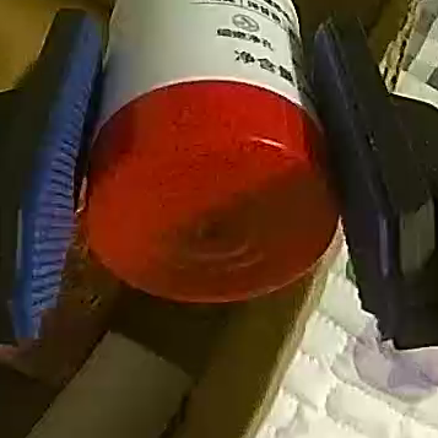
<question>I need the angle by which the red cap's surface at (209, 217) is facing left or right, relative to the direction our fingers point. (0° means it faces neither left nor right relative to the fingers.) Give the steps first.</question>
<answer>Normal (right, down, forward): (0.03, 0.73, -0.69)
Fingers: (-0.02, -0.69, 0.72)
Result: Right by 1 degree</answer>
